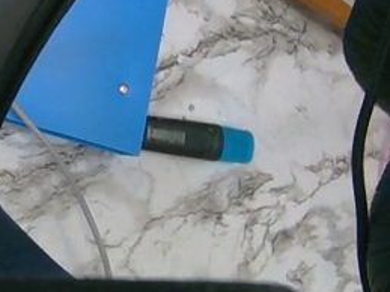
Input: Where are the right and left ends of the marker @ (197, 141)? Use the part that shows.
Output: (253, 148) and (143, 134)
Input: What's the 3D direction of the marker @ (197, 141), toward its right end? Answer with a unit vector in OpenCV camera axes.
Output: (0.74, 0.09, 0.67)
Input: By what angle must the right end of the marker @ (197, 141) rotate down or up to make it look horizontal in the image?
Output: Turn it up by 7°
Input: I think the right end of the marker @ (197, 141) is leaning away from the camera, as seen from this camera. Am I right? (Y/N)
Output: Y
